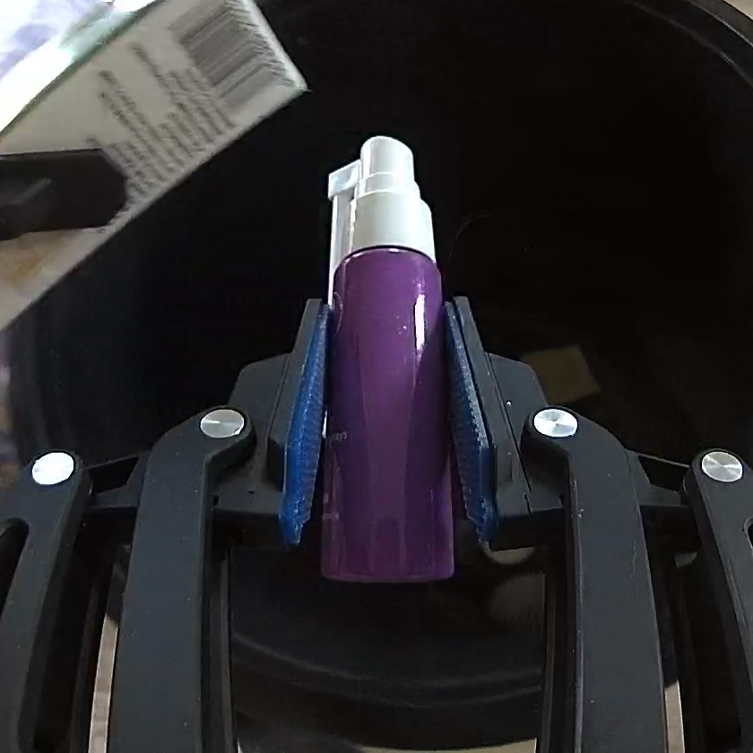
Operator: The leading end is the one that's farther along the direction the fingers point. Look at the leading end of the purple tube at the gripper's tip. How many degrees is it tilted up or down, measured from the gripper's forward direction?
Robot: 39° up
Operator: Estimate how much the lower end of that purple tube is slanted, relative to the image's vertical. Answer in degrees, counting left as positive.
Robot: -1
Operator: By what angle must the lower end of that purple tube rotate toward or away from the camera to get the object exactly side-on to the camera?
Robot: turn it 14° away from the camera
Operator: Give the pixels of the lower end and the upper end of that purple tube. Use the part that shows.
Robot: column 389, row 581 and column 386, row 247
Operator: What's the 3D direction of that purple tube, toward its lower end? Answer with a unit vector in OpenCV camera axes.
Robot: (0.00, 0.96, -0.29)
